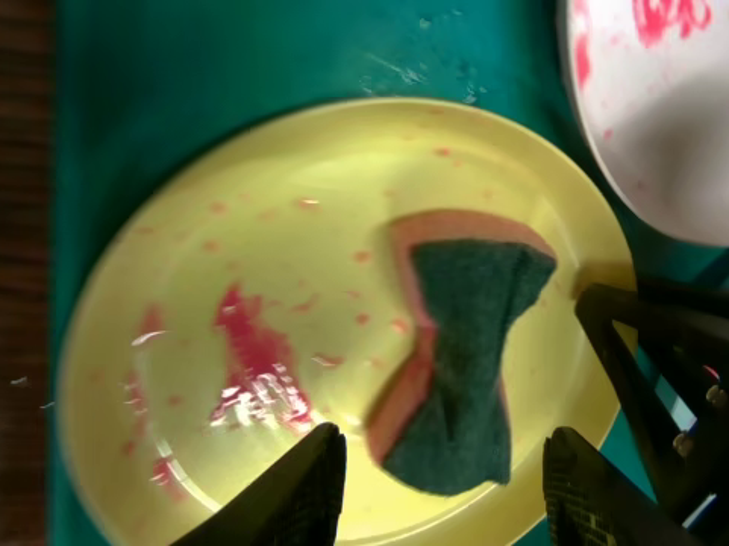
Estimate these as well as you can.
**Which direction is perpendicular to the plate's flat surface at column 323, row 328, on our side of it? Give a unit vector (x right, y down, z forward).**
[0.19, 0.33, -0.92]

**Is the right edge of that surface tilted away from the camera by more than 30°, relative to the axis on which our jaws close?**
no

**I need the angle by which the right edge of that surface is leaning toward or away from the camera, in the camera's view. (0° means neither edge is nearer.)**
away by 8°

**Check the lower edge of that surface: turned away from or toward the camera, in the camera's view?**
away

